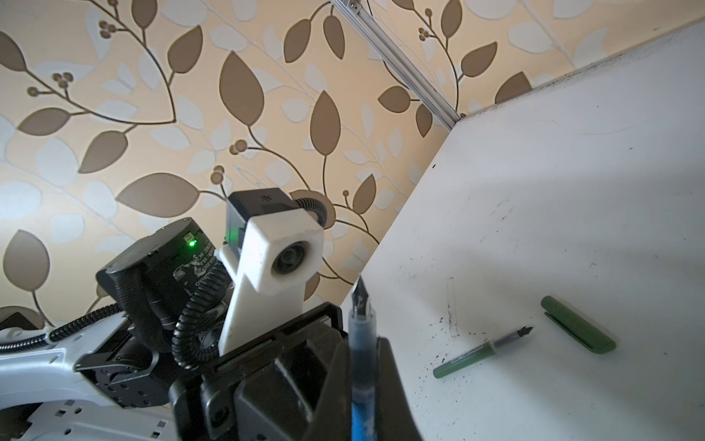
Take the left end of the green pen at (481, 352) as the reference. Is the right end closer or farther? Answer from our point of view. Closer.
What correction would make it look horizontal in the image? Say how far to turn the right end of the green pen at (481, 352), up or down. Turn it 26 deg down.
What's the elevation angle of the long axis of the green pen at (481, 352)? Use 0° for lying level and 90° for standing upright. 0 deg.
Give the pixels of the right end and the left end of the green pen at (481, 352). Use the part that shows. (532, 327) and (433, 375)
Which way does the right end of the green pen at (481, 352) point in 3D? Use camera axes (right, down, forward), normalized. (0.62, -0.62, -0.49)
